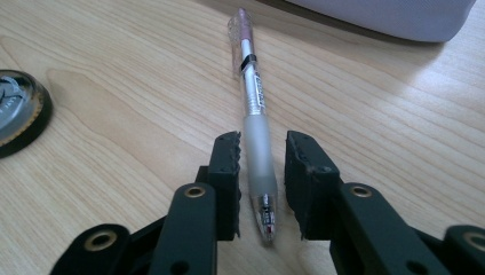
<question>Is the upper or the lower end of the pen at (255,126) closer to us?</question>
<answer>Lower</answer>
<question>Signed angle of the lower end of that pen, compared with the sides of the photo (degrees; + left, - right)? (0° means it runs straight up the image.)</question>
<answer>-8</answer>
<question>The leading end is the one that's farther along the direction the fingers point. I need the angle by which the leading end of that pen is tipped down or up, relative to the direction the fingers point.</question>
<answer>39° up</answer>
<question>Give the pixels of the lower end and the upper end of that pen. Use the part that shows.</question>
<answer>(270,241) and (238,8)</answer>
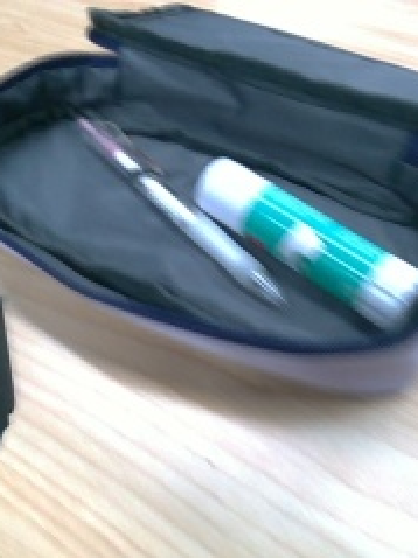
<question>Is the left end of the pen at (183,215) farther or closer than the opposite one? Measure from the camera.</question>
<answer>Farther</answer>
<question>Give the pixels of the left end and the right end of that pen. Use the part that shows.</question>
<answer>(76,120) and (283,304)</answer>
